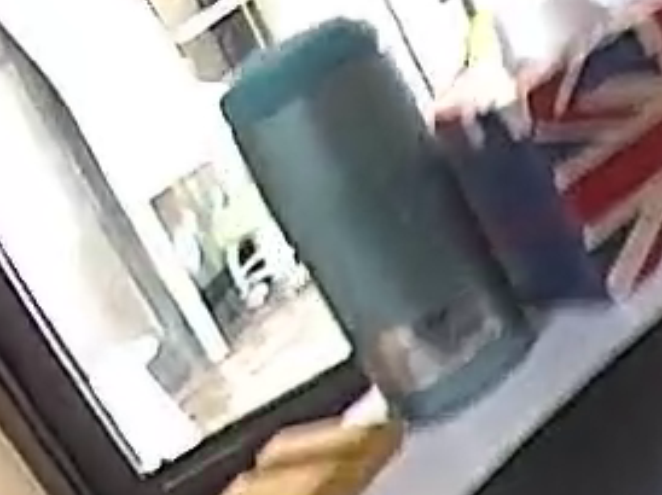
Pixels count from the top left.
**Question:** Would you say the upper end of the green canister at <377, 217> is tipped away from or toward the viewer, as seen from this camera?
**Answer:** Toward the viewer.

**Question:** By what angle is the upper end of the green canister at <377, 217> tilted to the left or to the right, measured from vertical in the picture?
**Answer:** 28° to the left.

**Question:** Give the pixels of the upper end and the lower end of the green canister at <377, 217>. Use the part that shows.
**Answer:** <284, 38> and <478, 395>

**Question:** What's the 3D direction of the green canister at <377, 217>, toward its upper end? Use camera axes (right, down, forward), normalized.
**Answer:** (-0.53, -0.83, -0.19)

